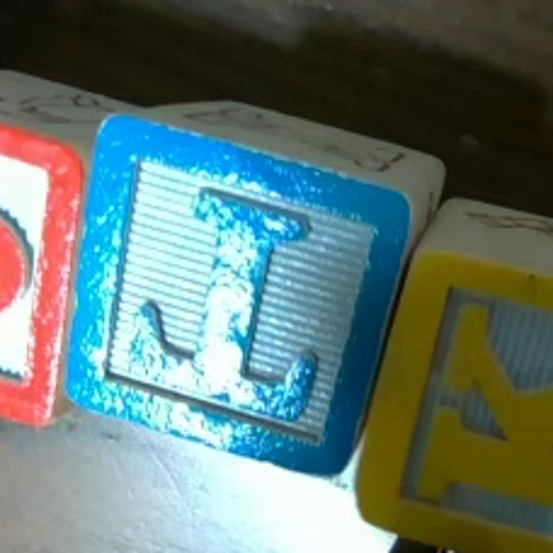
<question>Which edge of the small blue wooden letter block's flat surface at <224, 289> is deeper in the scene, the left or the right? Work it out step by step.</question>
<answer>Normal (right, down, forward): (-0.27, 0.20, -0.94)
Result: left</answer>
